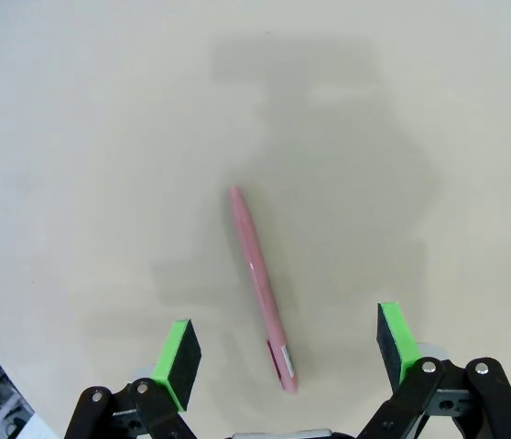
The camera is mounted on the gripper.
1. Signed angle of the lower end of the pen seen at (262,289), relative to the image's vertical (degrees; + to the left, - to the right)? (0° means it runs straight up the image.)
-15
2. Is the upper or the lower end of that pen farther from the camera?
Lower.
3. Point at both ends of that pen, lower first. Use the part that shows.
(291,392) and (235,186)
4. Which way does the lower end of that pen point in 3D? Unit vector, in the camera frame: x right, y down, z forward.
[0.23, 0.94, 0.25]
